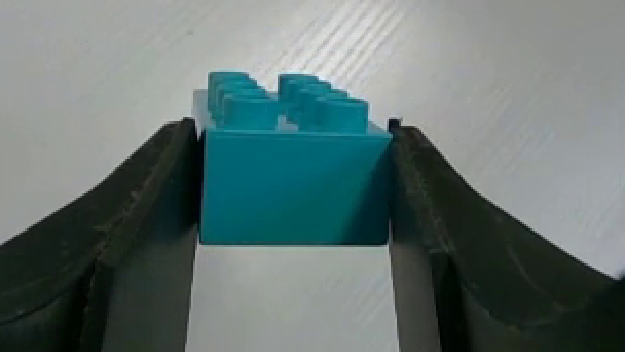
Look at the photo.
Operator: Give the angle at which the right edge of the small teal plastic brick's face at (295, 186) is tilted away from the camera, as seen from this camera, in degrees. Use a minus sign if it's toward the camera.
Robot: 6
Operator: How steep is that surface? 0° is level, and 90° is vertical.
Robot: 24°
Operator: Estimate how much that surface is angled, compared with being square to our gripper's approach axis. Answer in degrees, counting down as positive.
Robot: -43
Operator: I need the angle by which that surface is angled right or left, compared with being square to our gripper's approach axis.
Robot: Right by 11°
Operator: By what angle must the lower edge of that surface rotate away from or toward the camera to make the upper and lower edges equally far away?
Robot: Turn it toward the camera by 16°
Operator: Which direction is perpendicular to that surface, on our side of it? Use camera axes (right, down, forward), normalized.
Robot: x=0.12, y=0.27, z=-0.95
